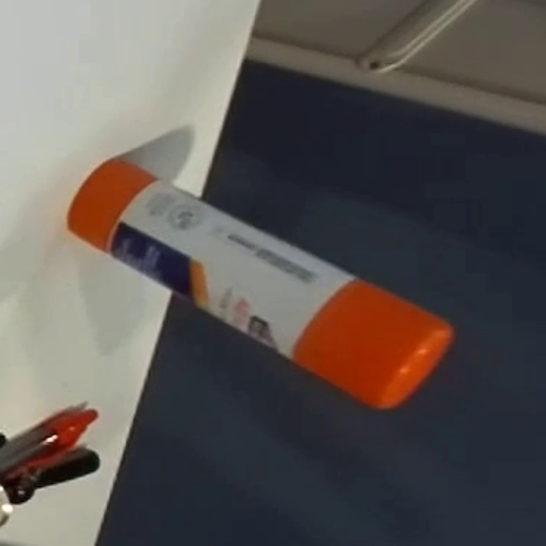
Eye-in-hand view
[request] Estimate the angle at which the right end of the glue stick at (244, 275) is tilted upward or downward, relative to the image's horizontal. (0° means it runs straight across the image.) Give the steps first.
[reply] Ends: right (426, 376); left (82, 185)
Result: 29° downward
